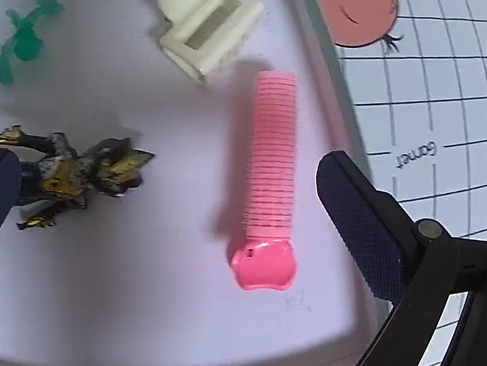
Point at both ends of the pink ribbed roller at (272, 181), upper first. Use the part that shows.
(274, 71) and (262, 291)
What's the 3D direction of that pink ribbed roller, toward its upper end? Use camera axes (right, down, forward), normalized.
[0.05, -0.99, 0.09]
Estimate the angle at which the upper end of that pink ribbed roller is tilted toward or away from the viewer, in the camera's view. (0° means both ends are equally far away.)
away from the viewer by 6°
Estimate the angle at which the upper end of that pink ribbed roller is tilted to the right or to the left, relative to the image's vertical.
to the right by 3°
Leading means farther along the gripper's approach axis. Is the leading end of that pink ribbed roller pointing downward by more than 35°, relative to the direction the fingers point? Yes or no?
no
